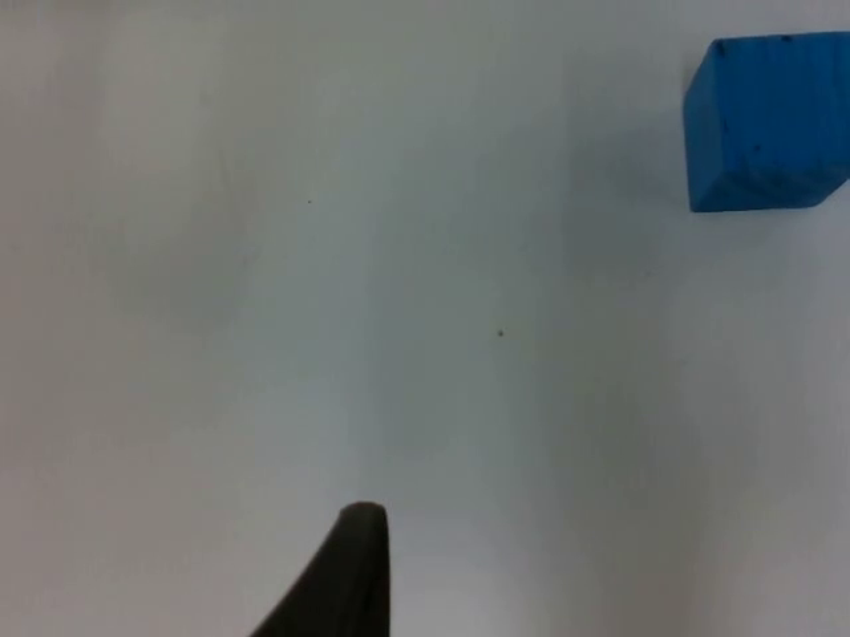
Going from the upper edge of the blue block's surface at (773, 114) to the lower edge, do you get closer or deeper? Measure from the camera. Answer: Closer
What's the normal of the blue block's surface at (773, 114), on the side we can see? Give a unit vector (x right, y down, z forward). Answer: [-0.12, -0.20, -0.97]
